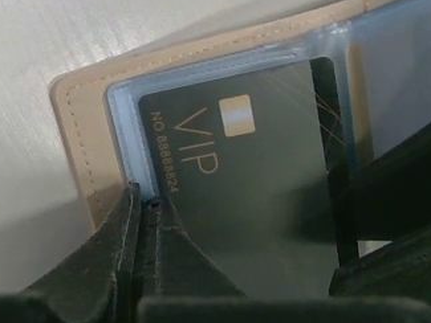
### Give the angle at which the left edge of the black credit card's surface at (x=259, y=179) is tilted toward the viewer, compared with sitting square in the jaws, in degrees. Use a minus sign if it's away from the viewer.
6

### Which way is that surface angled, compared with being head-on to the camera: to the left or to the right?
right

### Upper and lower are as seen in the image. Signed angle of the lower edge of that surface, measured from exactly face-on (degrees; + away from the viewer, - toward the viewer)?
18

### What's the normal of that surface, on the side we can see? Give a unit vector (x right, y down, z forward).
x=0.18, y=0.26, z=-0.95

